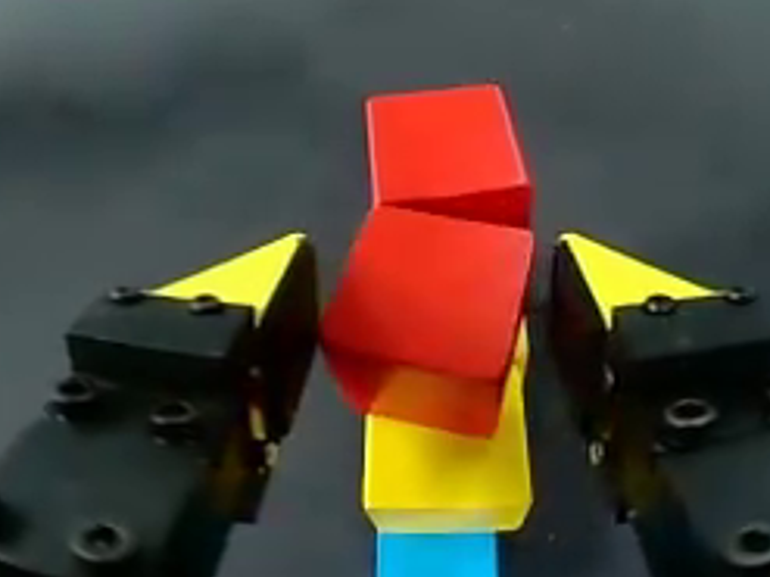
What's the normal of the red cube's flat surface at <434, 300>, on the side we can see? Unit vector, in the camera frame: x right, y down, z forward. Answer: x=-0.09, y=-0.56, z=-0.82
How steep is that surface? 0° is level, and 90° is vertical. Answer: 2 deg
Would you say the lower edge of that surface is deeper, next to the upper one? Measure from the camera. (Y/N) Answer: N
